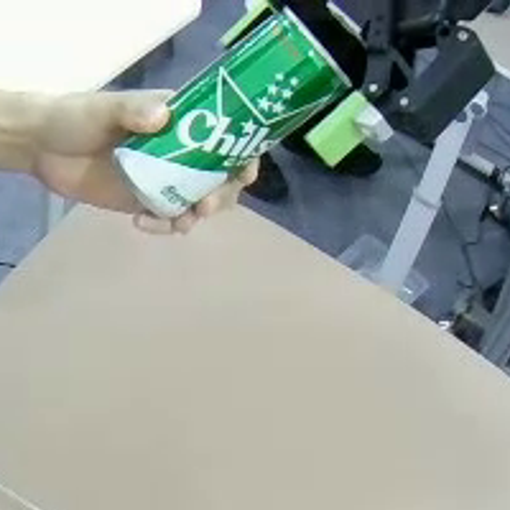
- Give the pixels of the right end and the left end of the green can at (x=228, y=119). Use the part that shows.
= (x=315, y=39) and (x=141, y=201)
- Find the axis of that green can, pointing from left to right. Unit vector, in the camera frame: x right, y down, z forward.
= (0.73, -0.58, -0.36)
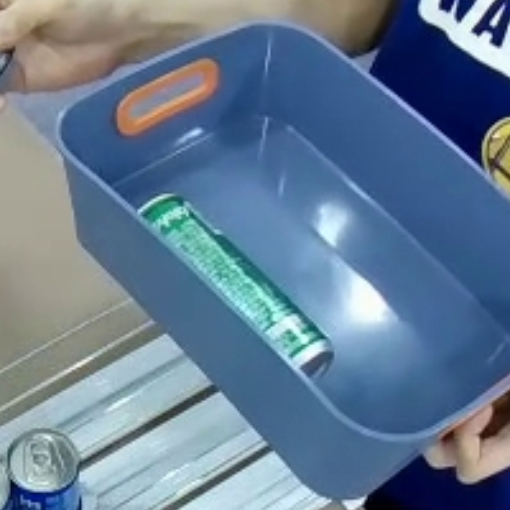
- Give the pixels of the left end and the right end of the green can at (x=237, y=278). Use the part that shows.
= (x=150, y=198) and (x=320, y=362)
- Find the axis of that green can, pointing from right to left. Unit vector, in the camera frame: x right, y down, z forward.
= (-0.68, -0.66, 0.32)
